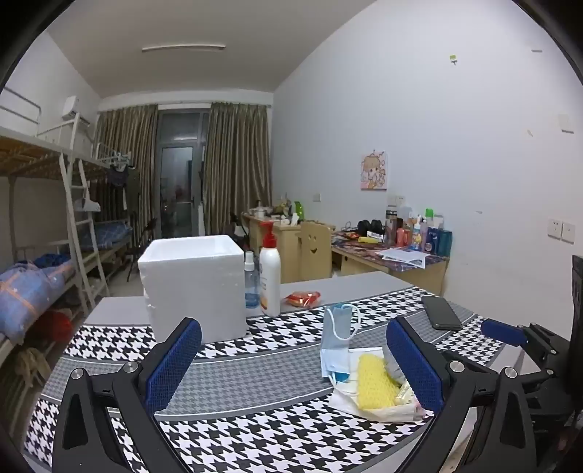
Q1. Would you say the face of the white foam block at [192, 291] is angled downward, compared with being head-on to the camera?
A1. Yes.

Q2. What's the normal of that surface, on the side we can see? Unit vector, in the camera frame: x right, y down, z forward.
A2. [0.43, 0.18, -0.89]

